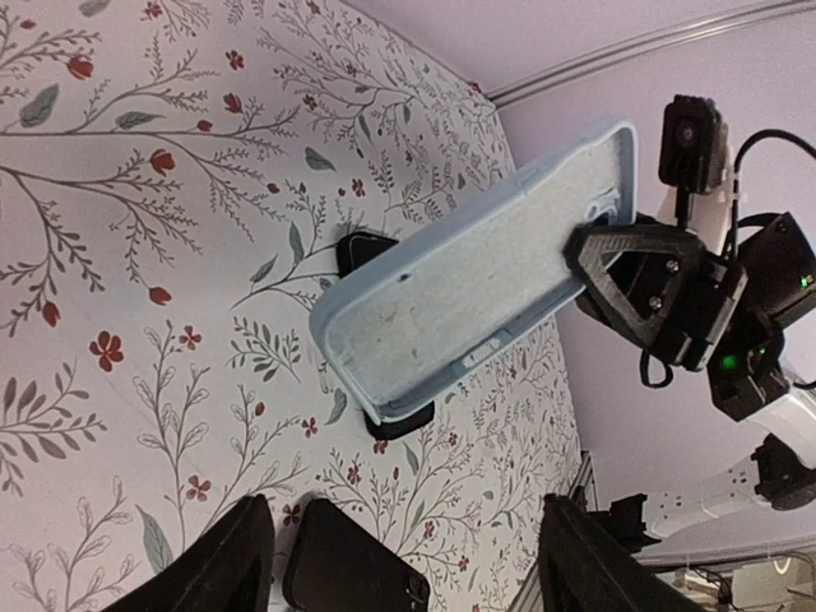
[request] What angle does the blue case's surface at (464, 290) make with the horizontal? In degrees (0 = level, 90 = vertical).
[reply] 52°.
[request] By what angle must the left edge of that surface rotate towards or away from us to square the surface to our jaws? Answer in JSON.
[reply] {"turn": "away", "degrees": 28}
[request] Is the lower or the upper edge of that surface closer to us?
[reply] The upper edge.
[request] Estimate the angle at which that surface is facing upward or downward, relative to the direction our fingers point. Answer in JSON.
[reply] {"direction": "down", "degrees": 17}
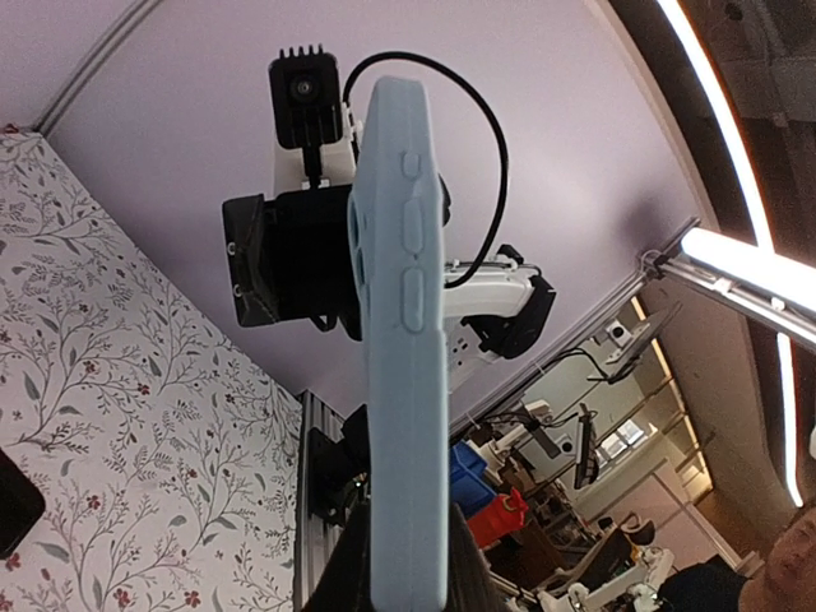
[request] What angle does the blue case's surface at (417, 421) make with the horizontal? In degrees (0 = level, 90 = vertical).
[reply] 71°.
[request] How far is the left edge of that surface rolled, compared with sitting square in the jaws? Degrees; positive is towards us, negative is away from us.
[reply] 6
